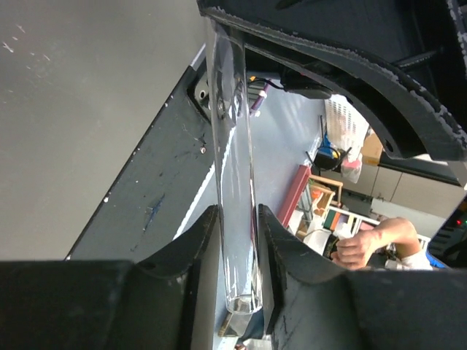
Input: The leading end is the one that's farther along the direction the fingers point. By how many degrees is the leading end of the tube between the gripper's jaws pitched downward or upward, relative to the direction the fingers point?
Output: 41° upward.
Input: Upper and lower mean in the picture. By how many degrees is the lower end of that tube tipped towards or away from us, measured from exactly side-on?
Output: 0°.
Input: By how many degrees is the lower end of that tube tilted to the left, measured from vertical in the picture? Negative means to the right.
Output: -5
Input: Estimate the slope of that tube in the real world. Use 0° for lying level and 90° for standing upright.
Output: 19°.
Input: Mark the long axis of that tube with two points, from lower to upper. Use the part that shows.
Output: (245, 314) and (221, 18)
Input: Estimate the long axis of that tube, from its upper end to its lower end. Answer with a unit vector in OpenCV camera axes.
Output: x=0.08, y=1.00, z=0.02
